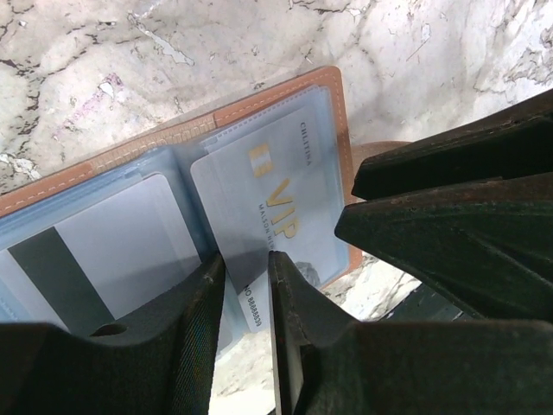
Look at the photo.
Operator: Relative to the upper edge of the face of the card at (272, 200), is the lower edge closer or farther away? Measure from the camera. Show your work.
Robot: Normal (right, down, forward): [0.60, 0.27, -0.76]
Result: Farther away.
